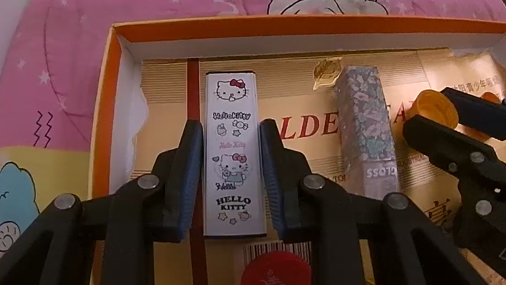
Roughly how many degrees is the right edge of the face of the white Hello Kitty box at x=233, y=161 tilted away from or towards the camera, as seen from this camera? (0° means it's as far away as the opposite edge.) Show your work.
Normal (right, down, forward): (0.13, -0.34, -0.93)
Result: away from the camera by 4°
